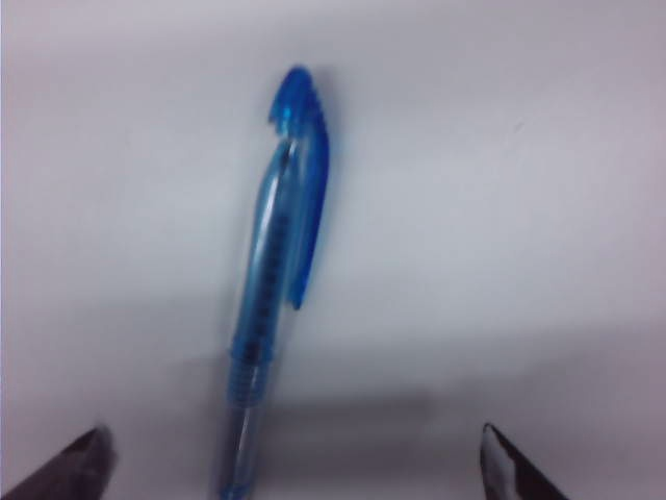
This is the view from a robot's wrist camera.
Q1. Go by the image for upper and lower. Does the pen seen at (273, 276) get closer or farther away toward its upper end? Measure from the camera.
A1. closer

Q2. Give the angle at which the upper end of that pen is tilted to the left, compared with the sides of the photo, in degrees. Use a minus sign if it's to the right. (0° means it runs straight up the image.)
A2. -13

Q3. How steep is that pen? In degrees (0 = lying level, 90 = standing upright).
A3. 3 degrees

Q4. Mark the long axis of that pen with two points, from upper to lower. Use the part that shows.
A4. (319, 71) and (223, 499)

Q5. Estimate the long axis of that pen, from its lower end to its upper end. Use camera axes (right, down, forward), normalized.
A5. [0.24, -0.93, -0.27]

